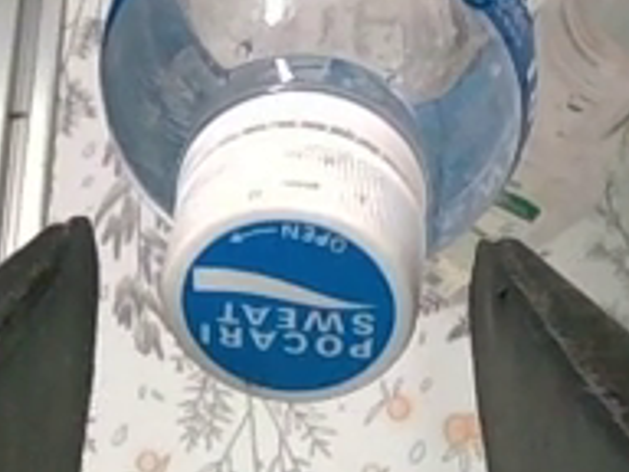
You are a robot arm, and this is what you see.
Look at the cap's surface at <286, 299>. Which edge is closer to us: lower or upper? upper
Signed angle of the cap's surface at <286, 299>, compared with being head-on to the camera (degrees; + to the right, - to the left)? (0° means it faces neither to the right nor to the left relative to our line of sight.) -6
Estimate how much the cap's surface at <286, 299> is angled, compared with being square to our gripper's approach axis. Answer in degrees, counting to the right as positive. -5
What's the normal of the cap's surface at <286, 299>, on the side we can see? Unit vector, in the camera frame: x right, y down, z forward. [-0.07, 0.54, -0.84]
